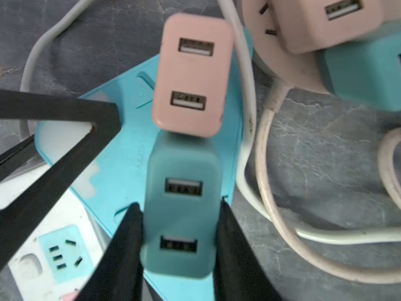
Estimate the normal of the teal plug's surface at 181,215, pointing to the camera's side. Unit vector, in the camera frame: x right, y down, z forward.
[0.04, 0.29, -0.96]

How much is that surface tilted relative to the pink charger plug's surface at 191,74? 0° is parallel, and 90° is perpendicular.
2 degrees

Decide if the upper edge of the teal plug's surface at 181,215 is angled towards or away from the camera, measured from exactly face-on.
Towards

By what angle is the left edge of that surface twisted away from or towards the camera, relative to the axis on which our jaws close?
Away by 4 degrees

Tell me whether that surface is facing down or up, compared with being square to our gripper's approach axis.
Up

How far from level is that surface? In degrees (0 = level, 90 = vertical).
5 degrees

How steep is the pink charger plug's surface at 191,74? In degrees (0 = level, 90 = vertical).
5 degrees

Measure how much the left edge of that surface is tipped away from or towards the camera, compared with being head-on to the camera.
Towards by 2 degrees

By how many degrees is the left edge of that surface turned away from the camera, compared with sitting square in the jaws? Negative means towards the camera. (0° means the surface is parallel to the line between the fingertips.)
3

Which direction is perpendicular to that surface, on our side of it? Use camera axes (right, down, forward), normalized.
[0.06, 0.31, -0.95]

